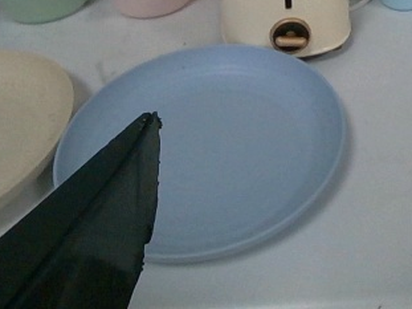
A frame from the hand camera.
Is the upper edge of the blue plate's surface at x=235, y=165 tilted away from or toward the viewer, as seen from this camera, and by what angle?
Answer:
44° away
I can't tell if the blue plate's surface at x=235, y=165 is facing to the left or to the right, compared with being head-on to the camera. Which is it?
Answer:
left
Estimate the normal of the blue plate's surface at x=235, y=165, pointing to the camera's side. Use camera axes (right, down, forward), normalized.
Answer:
[-0.15, -0.70, -0.70]
